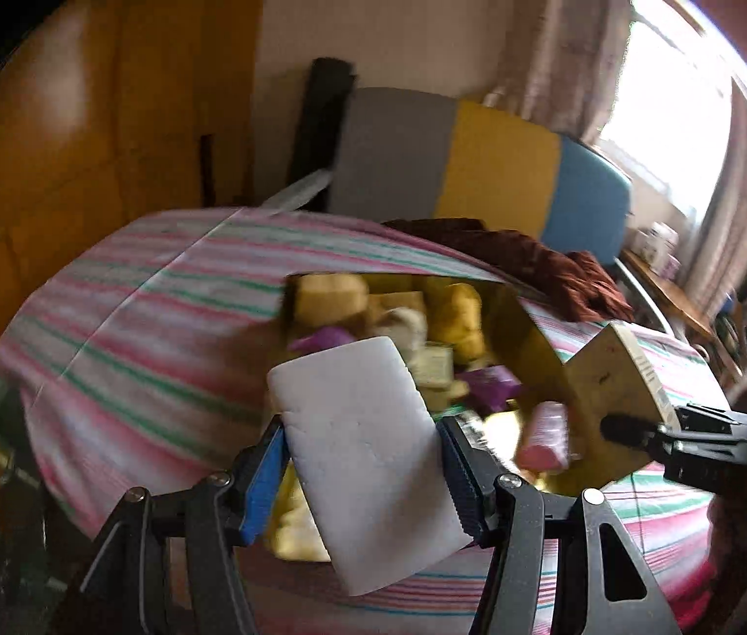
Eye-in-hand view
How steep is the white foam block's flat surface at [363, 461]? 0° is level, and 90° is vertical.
17°.
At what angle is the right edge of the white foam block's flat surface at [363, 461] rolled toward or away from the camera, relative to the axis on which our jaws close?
Away by 4°.
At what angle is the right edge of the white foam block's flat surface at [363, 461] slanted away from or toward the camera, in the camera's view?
Away by 5°.
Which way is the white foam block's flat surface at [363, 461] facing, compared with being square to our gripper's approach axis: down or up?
Up.
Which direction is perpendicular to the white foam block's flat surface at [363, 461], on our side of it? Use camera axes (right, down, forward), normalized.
x=0.11, y=-0.55, z=-0.83
